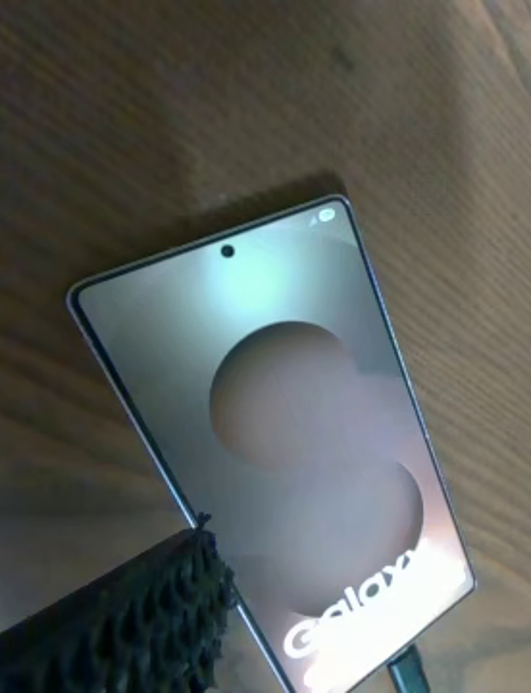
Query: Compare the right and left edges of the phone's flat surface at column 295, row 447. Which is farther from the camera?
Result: The right edge
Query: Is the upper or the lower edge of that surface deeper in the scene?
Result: The lower edge
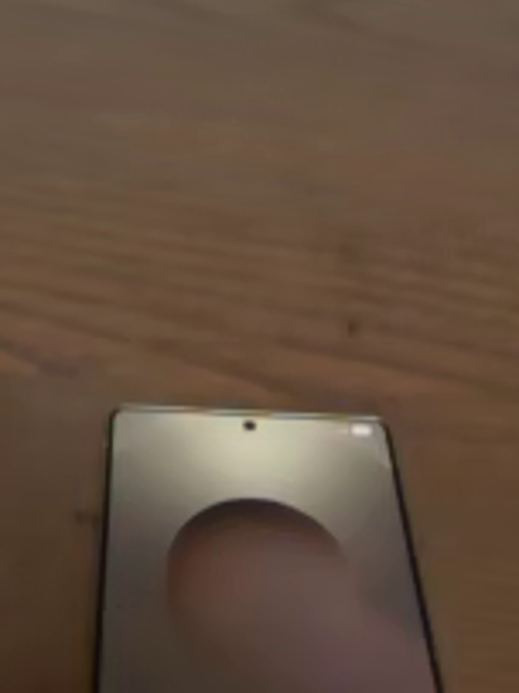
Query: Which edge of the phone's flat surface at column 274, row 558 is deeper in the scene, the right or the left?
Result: The right edge
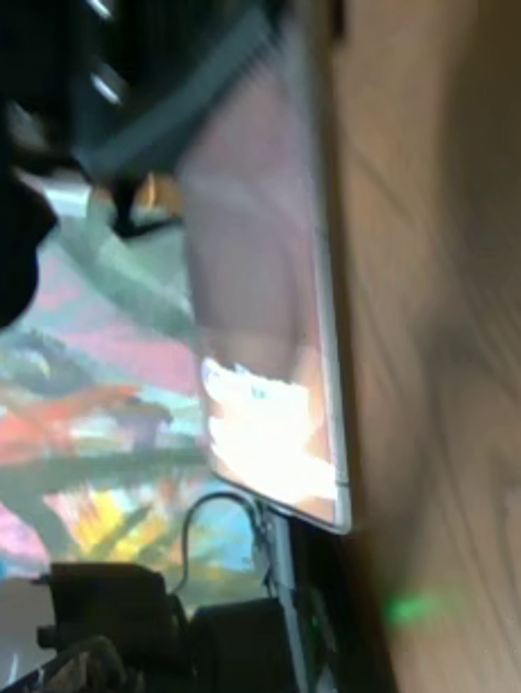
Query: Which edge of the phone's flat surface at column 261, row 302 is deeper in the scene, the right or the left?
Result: The left edge
